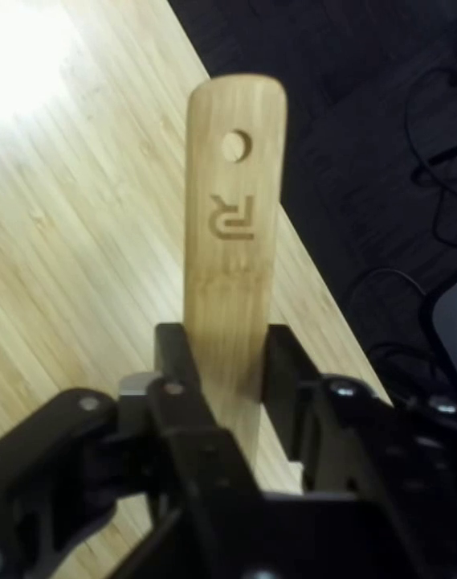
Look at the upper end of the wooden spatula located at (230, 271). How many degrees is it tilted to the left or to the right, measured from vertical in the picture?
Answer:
0 deg.
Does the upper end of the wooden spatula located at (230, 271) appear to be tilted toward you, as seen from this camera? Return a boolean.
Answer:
True
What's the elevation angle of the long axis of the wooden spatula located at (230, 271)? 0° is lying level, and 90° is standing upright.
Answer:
11 deg.
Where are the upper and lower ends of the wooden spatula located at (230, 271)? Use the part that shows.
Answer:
(231, 75) and (230, 462)
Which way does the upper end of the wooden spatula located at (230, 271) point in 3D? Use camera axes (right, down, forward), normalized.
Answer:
(0.00, -0.97, -0.26)
